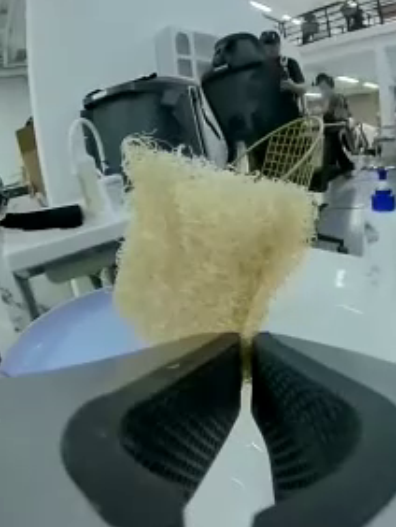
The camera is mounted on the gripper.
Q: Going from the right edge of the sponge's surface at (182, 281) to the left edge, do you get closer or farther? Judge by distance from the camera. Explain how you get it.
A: Normal (right, down, forward): (-0.49, 0.34, -0.80)
Result: farther
